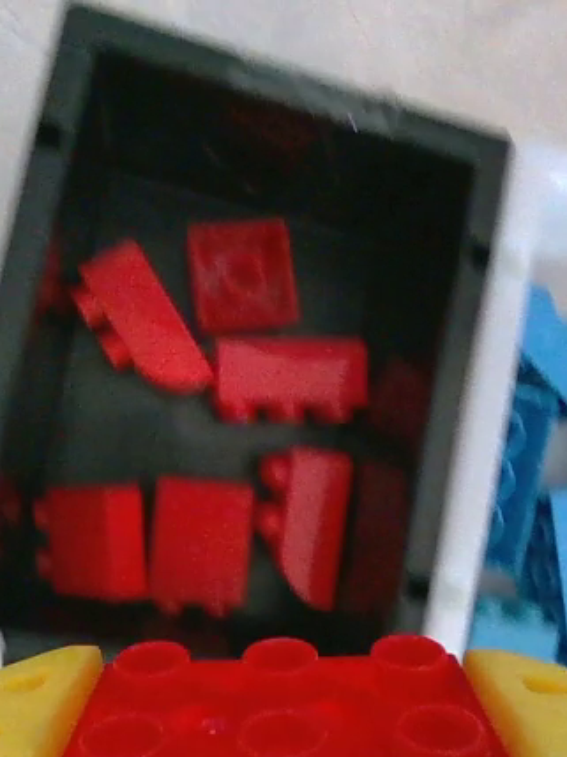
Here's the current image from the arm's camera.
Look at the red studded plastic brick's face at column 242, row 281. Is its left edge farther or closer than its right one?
closer
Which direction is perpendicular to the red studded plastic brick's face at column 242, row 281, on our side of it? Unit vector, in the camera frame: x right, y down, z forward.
(0.27, 0.06, -0.96)
